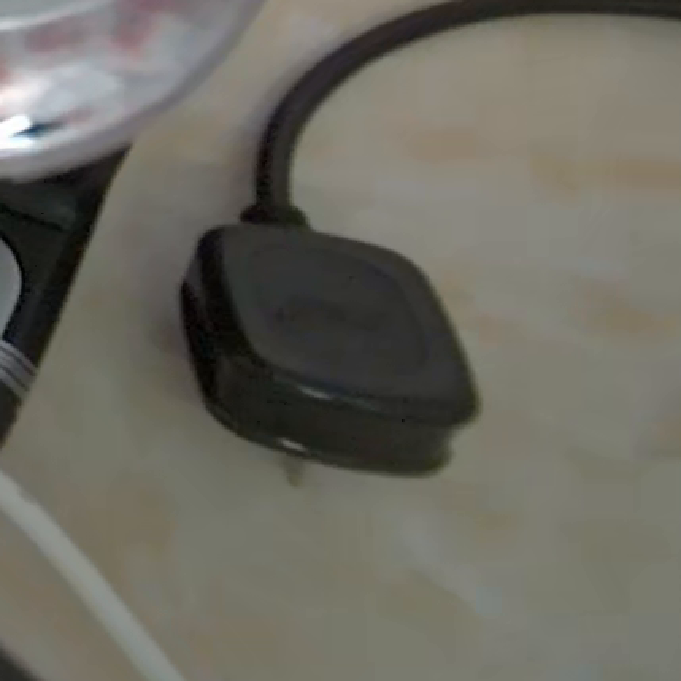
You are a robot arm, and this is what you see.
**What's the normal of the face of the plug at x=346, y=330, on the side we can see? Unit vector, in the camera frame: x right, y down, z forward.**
(0.27, -0.54, -0.80)

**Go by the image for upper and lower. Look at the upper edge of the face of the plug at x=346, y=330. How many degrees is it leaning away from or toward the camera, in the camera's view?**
away by 35 degrees

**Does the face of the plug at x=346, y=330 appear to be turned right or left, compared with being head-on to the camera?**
right

